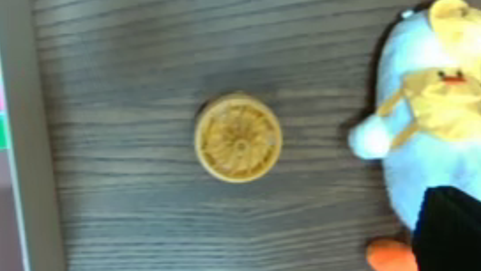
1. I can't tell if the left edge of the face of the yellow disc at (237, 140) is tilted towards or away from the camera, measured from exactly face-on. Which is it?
towards the camera
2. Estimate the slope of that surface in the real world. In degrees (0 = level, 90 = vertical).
1°
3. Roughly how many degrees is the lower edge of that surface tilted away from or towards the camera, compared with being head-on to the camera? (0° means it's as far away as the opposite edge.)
away from the camera by 16°
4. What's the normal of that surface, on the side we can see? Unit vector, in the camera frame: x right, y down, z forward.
(0.15, 0.27, -0.95)
